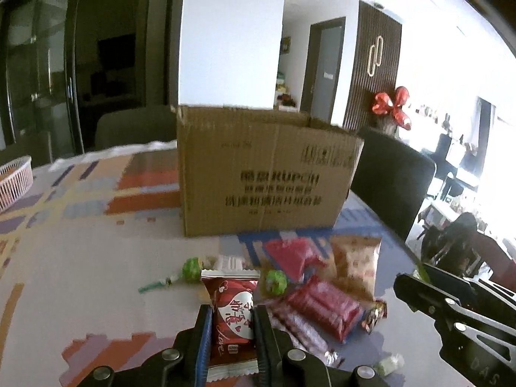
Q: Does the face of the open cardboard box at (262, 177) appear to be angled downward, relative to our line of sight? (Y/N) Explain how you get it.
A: Normal (right, down, forward): x=0.27, y=0.51, z=-0.82
Result: Y
